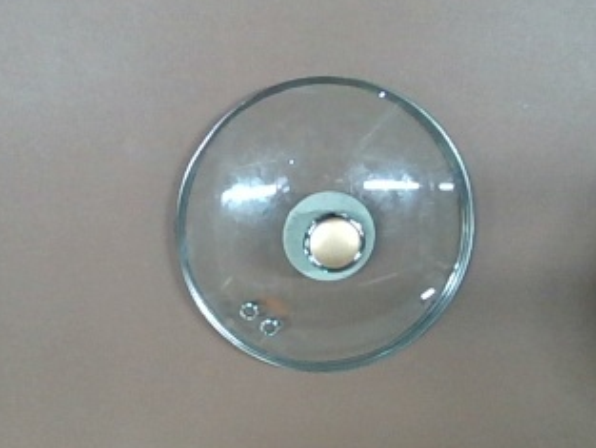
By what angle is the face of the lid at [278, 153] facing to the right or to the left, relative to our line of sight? 5° right
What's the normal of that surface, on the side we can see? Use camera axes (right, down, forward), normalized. [0.12, 0.12, -0.99]
